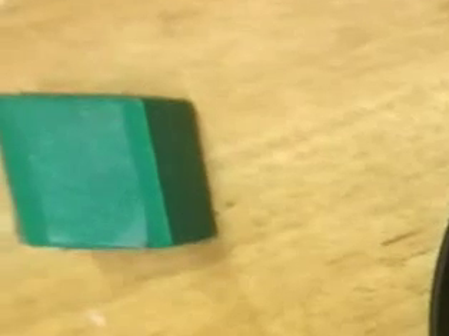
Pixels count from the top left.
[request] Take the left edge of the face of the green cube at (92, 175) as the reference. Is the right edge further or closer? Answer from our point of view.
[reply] Closer
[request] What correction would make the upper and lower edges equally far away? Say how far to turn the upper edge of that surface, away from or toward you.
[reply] Turn it away from me by 6 deg
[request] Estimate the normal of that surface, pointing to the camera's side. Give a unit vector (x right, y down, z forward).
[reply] (-0.39, 0.07, -0.92)
